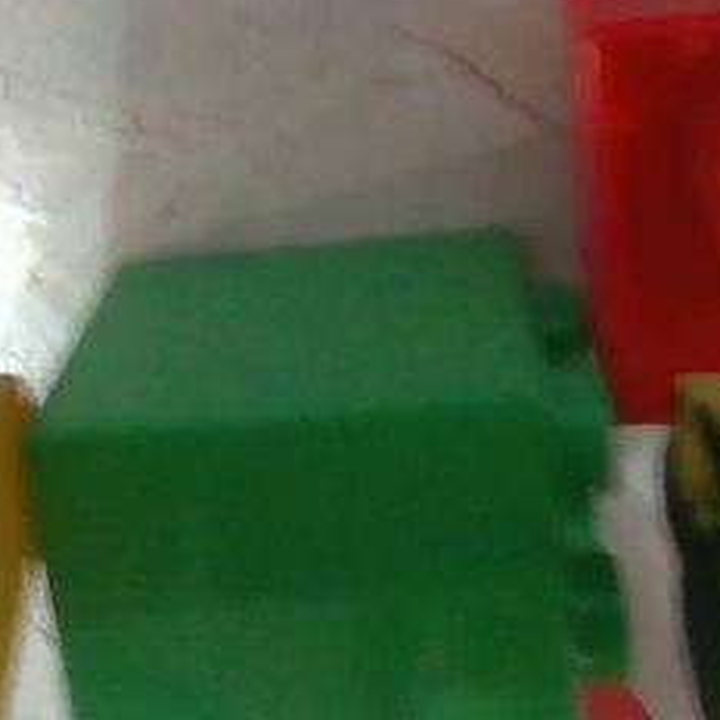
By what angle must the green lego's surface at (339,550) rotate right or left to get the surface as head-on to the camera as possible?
turn it 3° right
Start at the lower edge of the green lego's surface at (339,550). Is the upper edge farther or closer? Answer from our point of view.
closer
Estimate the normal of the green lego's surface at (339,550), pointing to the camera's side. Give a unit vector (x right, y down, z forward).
x=-0.03, y=0.40, z=-0.92
